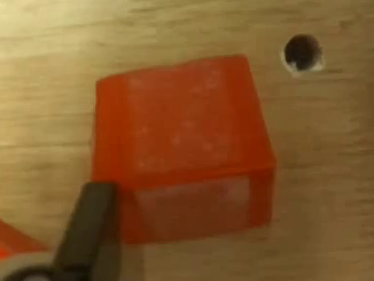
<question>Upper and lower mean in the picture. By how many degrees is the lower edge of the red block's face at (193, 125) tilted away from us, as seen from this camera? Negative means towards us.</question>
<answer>-39</answer>
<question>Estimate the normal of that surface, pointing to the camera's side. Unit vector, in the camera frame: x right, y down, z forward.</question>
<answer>[-0.08, -0.61, -0.79]</answer>
